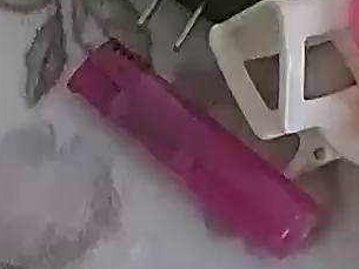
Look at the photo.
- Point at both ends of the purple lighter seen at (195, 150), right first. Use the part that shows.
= (304, 242) and (87, 56)
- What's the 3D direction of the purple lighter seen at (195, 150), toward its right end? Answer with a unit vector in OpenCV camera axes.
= x=0.75, y=0.66, z=-0.06
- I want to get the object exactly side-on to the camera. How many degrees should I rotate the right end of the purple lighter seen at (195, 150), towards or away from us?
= Turn it away from us by 2°
